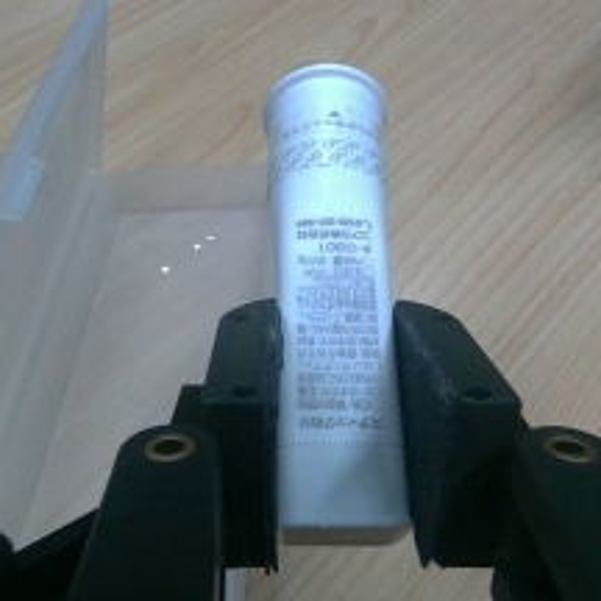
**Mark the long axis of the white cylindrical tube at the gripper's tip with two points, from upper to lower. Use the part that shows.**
column 317, row 64 and column 349, row 541

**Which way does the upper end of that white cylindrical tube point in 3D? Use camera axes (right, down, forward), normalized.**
[-0.04, -0.91, 0.41]

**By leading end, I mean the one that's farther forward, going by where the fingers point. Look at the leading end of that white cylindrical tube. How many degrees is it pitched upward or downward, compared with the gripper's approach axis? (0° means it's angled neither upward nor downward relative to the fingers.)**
Up by 51°.

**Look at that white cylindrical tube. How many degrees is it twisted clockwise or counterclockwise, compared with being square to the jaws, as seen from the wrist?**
CCW by 2°.

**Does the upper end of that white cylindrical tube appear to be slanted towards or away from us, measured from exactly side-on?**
Away.

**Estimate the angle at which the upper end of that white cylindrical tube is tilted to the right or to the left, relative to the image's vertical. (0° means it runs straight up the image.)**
Left by 4°.

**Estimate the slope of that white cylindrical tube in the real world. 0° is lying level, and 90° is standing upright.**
14°.

